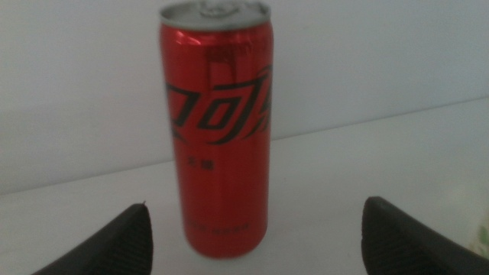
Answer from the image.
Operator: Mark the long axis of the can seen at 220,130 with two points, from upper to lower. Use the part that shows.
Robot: 214,1 and 226,257
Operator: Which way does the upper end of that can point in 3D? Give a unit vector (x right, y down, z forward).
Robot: [0.00, -0.85, -0.52]
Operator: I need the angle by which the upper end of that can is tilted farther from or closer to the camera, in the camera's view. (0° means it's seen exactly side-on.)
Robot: Closer by 35°
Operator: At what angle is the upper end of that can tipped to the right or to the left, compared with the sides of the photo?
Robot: Left by 3°
